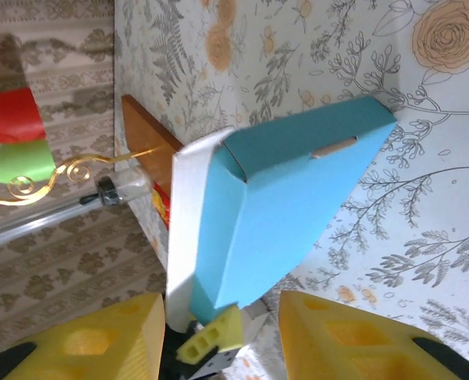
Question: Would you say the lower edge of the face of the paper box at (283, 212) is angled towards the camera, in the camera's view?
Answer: no

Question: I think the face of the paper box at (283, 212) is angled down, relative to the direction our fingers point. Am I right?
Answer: yes

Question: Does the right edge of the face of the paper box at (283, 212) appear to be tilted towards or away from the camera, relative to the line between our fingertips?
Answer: away

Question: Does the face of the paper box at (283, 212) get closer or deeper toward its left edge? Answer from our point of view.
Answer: closer

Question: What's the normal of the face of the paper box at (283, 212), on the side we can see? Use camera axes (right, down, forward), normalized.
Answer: (0.58, 0.65, -0.49)

